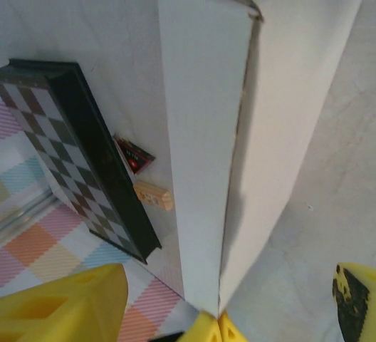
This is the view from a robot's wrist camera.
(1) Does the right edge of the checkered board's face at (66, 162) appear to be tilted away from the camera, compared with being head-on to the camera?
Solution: no
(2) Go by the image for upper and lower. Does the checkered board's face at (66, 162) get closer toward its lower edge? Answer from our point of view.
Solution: no
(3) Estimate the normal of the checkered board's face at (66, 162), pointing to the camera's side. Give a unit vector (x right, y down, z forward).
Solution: [-0.61, 0.58, -0.55]
